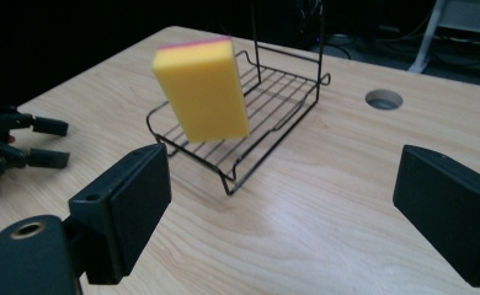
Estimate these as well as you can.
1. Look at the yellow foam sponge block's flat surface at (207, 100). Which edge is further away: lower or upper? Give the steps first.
Normal (right, down, forward): [0.02, 0.80, -0.60]
Result: Lower
